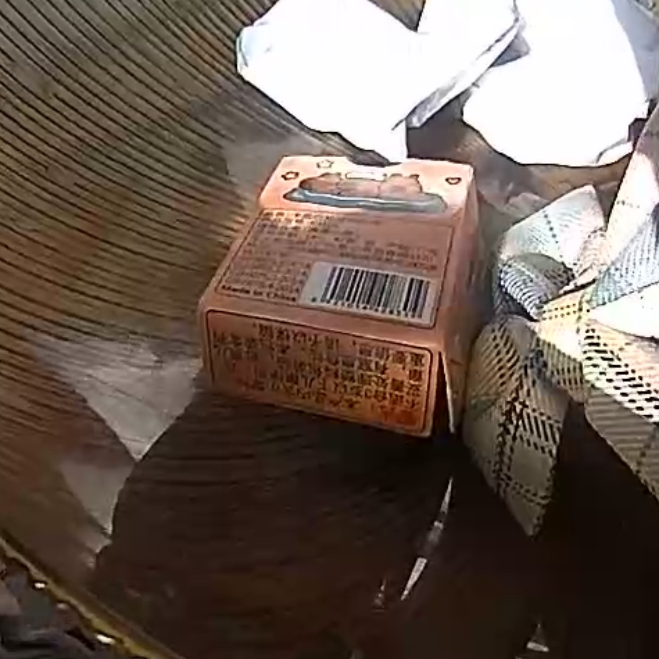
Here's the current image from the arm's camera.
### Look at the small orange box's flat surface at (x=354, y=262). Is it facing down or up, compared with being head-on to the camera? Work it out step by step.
Normal (right, down, forward): x=-0.05, y=-0.77, z=-0.64
Result: up

